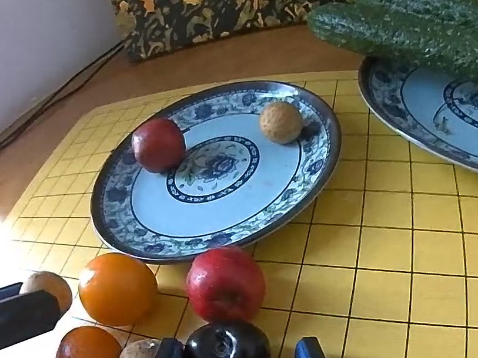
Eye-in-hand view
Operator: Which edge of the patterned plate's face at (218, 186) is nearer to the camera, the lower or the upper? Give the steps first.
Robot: Normal (right, down, forward): (-0.29, -0.70, -0.65)
Result: Lower.
